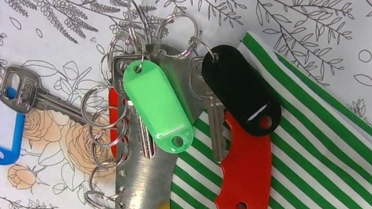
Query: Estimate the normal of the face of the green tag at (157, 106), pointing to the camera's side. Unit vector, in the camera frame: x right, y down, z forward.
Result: (-0.20, 0.17, -0.97)
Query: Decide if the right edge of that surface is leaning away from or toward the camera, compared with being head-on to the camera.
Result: Toward the camera.
